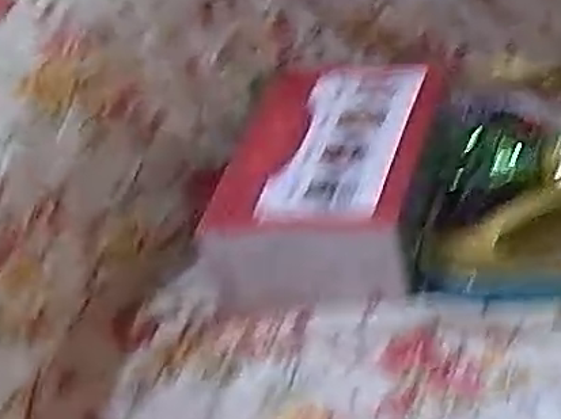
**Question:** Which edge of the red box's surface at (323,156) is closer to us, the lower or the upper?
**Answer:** the lower edge

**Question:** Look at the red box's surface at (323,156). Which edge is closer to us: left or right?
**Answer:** the right edge

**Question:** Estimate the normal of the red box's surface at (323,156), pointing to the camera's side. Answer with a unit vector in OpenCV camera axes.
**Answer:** x=-0.21, y=-0.78, z=-0.59

